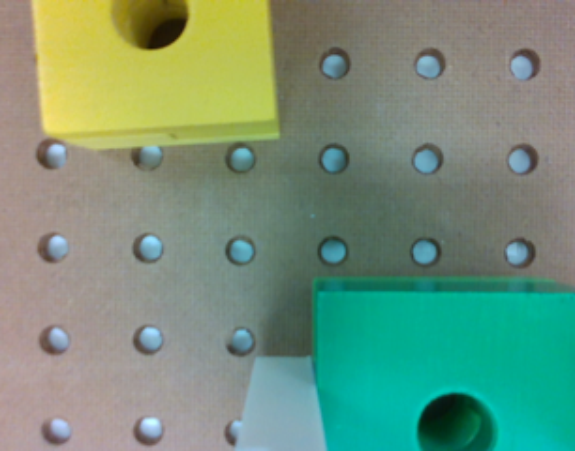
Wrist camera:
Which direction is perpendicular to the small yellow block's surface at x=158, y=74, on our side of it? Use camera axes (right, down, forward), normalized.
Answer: x=0.00, y=0.07, z=-1.00
